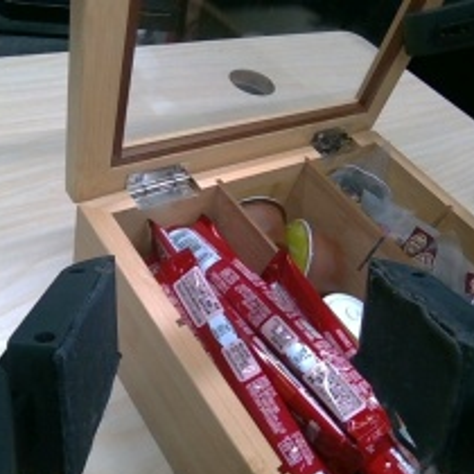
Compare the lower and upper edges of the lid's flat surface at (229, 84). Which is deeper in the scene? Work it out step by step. Normal (right, down, forward): x=0.64, y=0.43, z=-0.64
Result: lower
